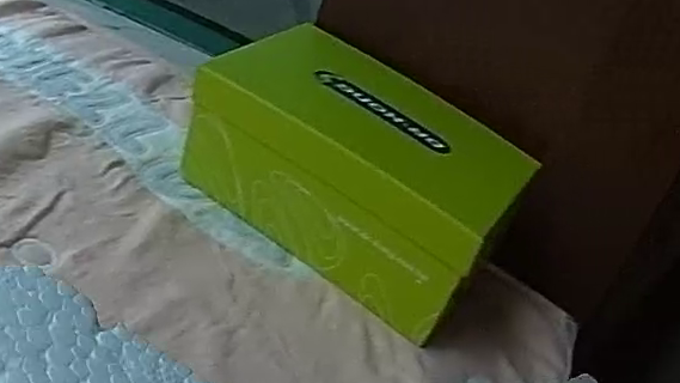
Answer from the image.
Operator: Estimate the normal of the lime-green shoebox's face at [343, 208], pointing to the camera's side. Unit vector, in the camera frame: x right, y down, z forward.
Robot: [-0.49, 0.34, -0.80]
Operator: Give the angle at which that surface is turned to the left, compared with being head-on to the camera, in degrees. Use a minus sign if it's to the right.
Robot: 31
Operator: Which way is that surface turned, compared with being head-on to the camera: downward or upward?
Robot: downward
